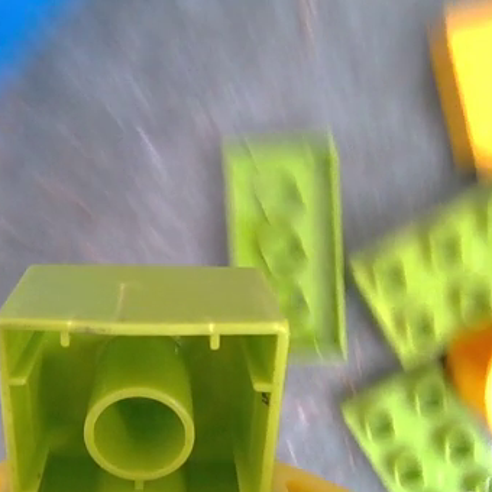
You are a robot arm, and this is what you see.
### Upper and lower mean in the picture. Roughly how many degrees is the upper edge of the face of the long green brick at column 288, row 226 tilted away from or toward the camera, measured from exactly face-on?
0°

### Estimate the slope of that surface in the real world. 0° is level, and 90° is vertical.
3°

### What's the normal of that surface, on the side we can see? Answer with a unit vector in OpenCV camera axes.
x=0.05, y=0.03, z=-1.00

